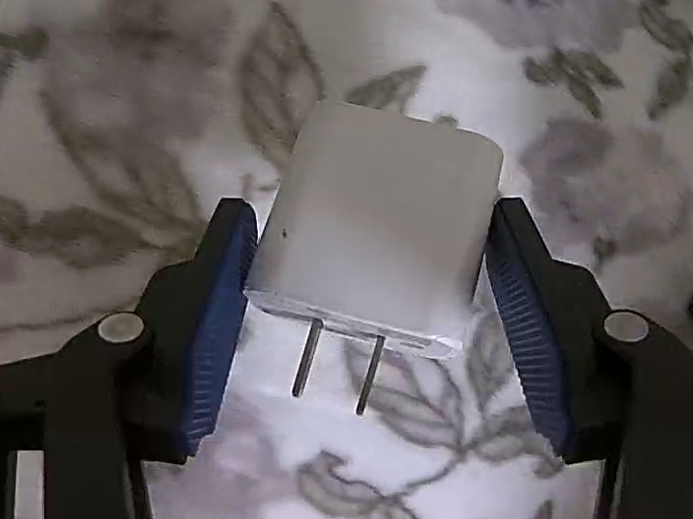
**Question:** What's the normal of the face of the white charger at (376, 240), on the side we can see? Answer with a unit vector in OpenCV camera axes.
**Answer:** (0.05, -0.11, -0.99)

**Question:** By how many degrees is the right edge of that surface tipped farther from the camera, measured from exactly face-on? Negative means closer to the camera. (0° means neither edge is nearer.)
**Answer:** 6

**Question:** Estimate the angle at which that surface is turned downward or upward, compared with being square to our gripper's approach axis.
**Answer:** 41° upward

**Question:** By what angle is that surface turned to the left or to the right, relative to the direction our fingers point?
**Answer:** 5° to the right

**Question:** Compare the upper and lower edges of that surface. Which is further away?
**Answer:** the upper edge

